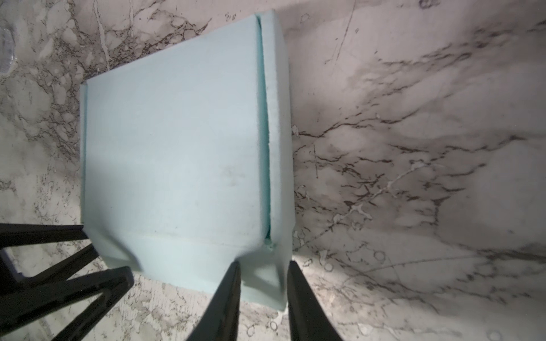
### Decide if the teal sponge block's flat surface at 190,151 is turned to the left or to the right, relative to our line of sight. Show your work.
Normal (right, down, forward): [-0.35, 0.00, -0.94]
Result: To the left

